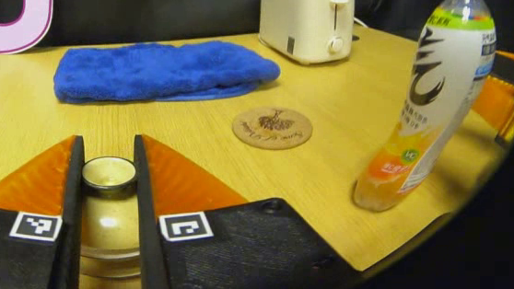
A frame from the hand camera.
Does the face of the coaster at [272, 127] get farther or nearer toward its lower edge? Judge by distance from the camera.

Nearer.

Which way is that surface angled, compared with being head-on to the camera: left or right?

Right.

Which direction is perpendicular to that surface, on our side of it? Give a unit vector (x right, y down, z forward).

[0.14, -0.78, -0.61]

